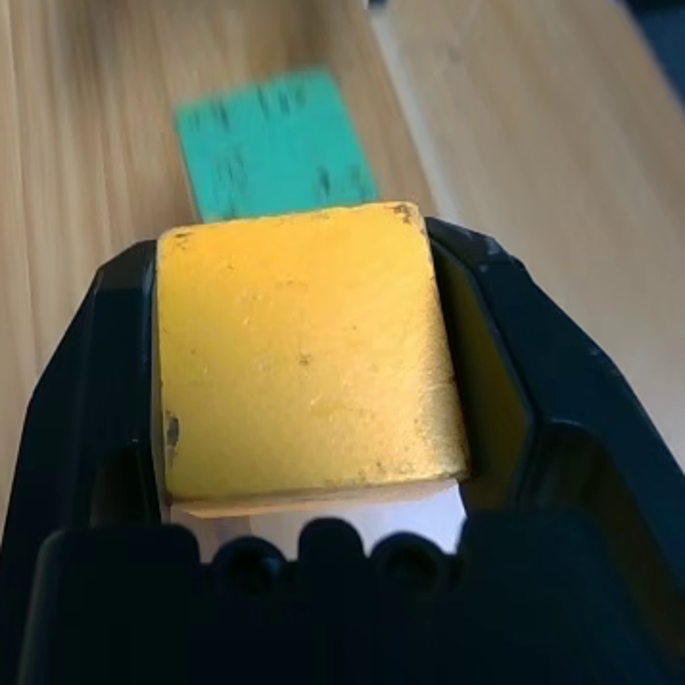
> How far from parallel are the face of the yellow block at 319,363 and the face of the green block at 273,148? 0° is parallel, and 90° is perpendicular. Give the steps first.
Normal (right, down, forward): [0.03, -0.30, -0.95]
Other normal: [0.08, -0.33, -0.94]
Result: 3 degrees
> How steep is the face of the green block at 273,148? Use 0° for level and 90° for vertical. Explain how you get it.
Normal (right, down, forward): [0.08, -0.33, -0.94]
Up: [0.08, -0.30, -0.95]
Result: 2 degrees
